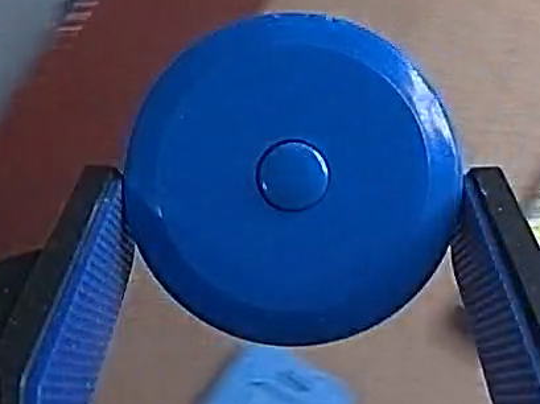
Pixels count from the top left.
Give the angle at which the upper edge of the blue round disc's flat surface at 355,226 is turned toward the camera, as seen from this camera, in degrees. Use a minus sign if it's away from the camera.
5

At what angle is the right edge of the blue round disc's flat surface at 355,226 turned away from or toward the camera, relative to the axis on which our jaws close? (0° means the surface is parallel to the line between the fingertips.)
Toward by 3°

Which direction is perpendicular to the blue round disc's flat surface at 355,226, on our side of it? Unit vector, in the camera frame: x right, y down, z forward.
[-0.06, 0.05, -1.00]

